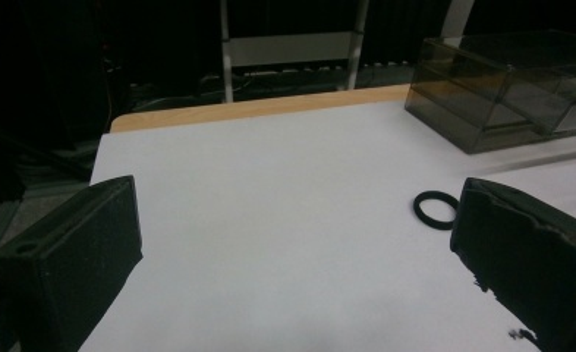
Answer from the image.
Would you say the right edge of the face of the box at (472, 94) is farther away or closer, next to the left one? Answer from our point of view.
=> closer
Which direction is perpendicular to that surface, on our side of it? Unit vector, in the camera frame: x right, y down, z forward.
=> (-0.94, 0.16, -0.31)
